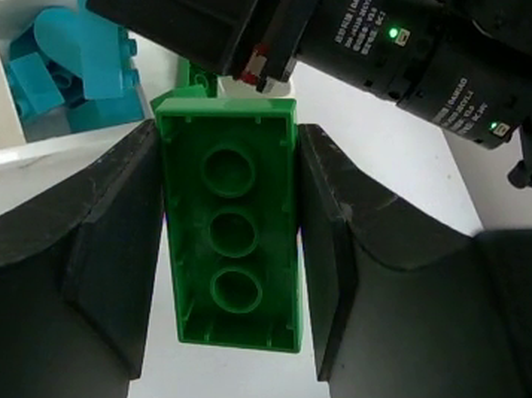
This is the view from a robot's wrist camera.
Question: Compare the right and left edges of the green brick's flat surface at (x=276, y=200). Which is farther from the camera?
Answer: The left edge

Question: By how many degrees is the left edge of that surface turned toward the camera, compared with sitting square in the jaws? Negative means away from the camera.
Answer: -11

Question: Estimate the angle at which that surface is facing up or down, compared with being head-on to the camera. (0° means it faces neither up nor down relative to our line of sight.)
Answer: 27° down

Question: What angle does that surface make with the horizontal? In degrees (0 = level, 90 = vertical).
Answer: 73°

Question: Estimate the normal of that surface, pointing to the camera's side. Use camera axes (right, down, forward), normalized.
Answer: x=-0.20, y=0.44, z=-0.87

